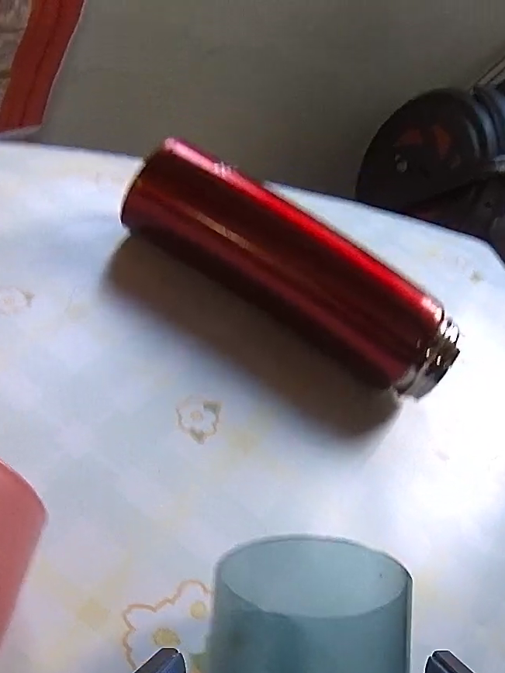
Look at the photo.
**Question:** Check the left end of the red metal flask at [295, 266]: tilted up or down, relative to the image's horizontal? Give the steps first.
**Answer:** Ends: left [138, 171]; right [444, 373]
Result: up

